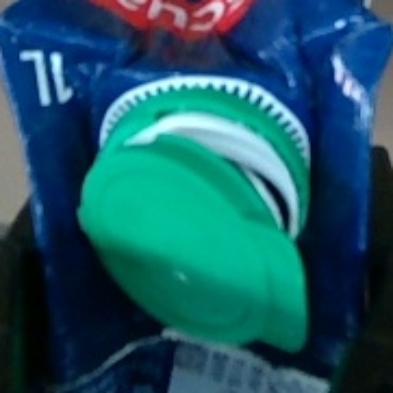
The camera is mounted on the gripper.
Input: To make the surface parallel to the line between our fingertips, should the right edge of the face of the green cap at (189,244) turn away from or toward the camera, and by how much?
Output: Turn it 15 degrees away from the camera.
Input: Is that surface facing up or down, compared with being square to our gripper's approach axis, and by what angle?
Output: 10 degrees down.
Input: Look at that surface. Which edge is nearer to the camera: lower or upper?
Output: The upper edge.
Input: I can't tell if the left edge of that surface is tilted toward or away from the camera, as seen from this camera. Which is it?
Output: Away from the camera.
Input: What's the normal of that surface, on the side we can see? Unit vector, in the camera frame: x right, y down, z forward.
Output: x=-0.34, y=0.58, z=-0.74
